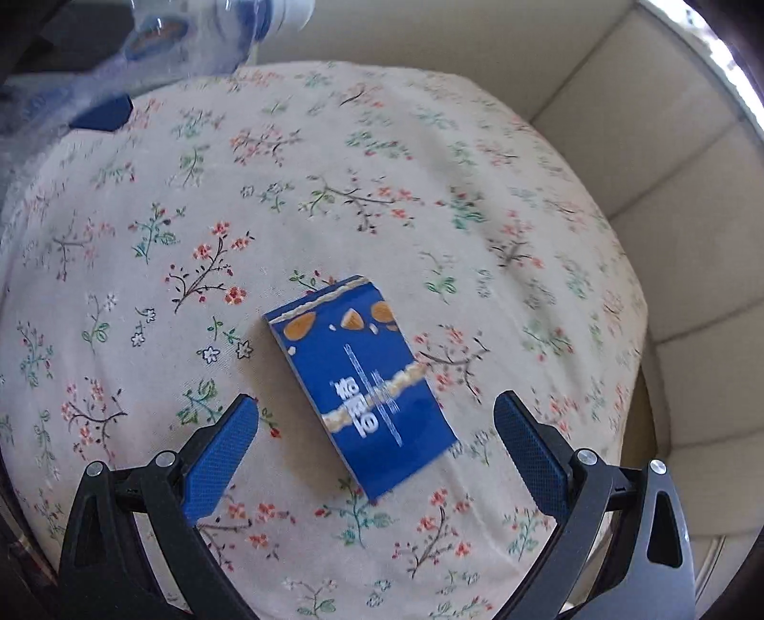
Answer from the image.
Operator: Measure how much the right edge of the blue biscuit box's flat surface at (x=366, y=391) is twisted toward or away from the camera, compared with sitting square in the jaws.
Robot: away from the camera by 19 deg
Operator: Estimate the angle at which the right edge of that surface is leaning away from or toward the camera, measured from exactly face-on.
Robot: away from the camera by 18 deg
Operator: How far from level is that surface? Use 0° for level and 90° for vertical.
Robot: 4 deg
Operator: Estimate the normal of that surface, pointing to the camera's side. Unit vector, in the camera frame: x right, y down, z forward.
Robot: [0.36, -0.31, -0.88]
